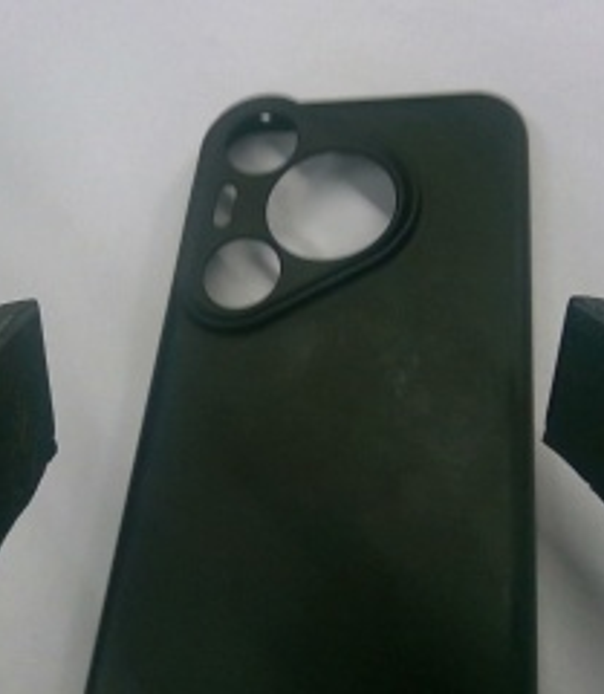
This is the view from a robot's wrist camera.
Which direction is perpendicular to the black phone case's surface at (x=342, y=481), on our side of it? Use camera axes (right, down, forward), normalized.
[-0.18, -0.40, -0.90]

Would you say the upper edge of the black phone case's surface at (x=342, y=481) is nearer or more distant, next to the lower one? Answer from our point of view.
More distant.

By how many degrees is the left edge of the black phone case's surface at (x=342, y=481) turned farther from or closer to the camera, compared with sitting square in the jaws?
Farther by 15°.

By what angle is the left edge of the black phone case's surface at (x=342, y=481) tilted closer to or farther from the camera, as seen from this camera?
Farther by 7°.

